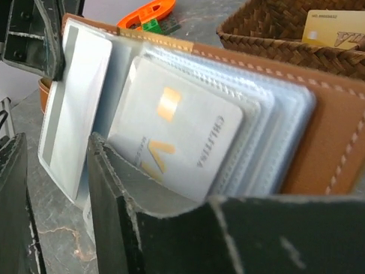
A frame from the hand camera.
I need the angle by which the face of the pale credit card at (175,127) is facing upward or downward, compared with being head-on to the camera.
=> 1 degree up
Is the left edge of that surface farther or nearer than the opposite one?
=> farther
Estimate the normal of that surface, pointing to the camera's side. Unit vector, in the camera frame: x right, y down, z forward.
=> [-0.63, 0.00, -0.78]
